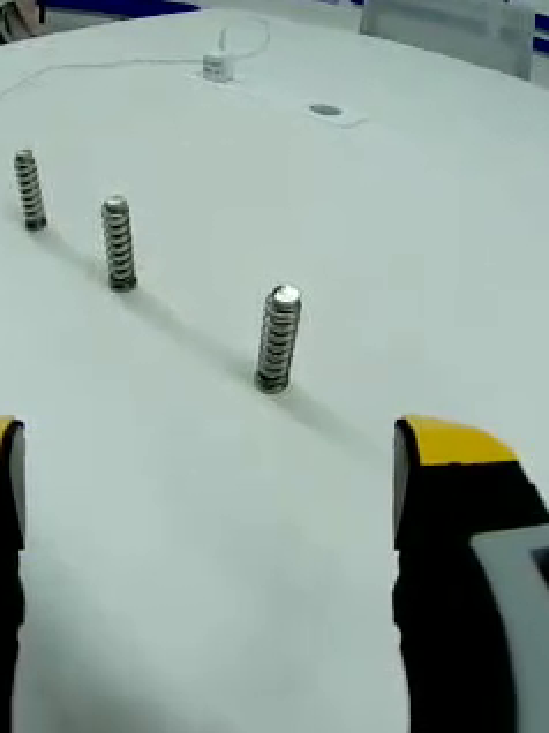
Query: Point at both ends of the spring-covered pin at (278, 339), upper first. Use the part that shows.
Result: (286, 284) and (269, 393)
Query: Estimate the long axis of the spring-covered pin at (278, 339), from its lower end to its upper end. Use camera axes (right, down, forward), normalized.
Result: (0.10, -0.65, -0.76)
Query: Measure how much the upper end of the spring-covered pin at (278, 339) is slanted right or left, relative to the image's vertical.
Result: 9 deg right.
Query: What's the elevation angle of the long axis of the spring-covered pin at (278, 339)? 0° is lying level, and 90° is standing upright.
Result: 90 deg.
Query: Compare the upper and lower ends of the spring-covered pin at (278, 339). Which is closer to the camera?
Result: Upper.
